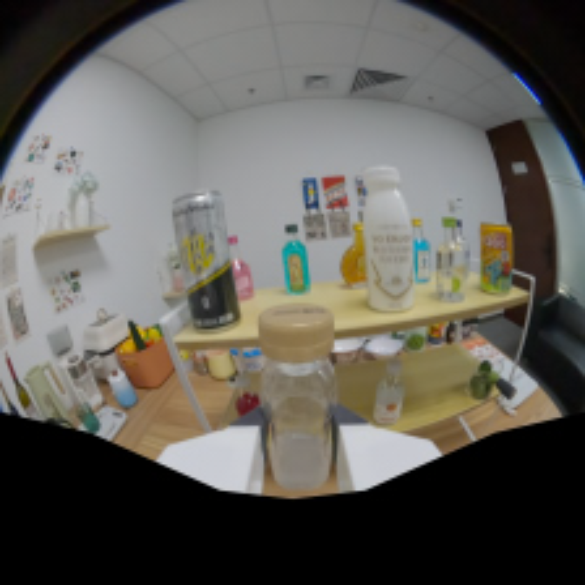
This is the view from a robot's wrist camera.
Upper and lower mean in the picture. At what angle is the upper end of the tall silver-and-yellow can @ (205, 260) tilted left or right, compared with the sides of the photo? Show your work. Ends: upper (195, 192); lower (221, 328)
Result: left by 11 degrees
